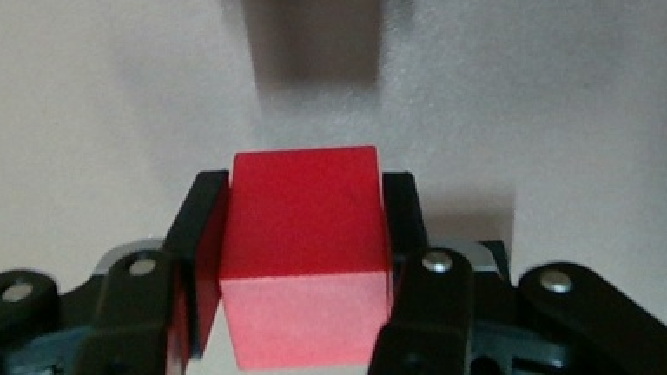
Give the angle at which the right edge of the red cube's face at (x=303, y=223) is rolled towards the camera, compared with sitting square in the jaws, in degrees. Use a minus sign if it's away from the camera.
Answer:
2
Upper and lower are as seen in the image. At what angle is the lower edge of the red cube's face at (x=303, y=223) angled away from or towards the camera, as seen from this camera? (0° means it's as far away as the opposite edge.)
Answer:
42° towards.
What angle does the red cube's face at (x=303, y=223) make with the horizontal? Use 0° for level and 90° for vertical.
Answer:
85°.
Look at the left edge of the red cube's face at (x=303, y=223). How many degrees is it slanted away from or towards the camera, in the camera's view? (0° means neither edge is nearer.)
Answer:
6° away.
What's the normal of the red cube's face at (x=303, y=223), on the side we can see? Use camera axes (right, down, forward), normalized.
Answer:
x=-0.06, y=-0.70, z=-0.71
